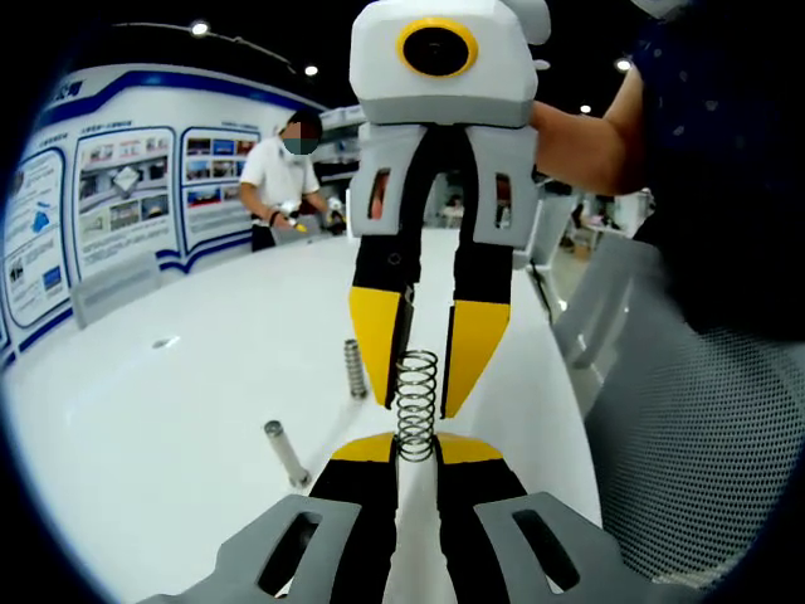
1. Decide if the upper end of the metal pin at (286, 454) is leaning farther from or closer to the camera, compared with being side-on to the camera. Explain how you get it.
Ends: upper (270, 421); lower (304, 486)
Axis, lower to upper (right, down, forward): x=-0.02, y=-0.93, z=-0.36
Result: Closer to the camera
